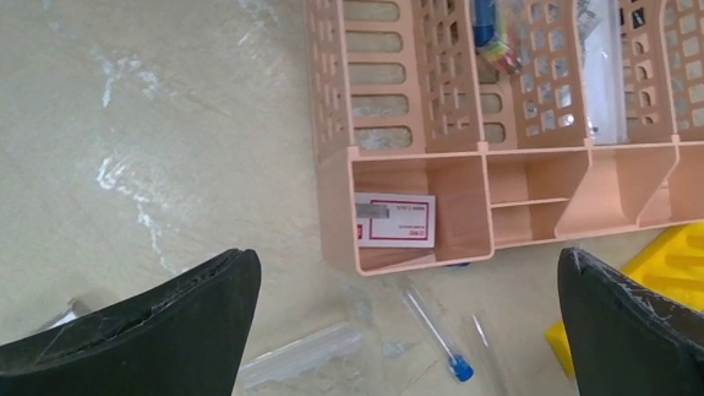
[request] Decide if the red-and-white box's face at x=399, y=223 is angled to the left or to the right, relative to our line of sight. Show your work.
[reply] Normal (right, down, forward): x=0.25, y=-0.03, z=-0.97
Result: to the right
